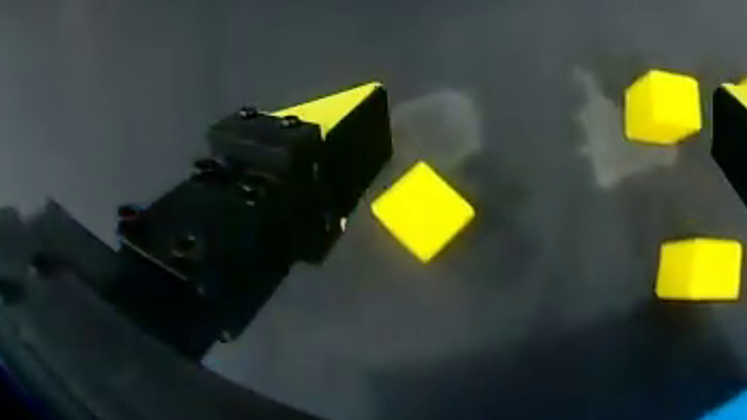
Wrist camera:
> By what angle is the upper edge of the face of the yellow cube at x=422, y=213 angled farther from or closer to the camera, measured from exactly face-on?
6° farther from the camera
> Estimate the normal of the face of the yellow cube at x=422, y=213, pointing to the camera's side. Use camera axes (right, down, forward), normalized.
(-0.06, -0.11, -0.99)
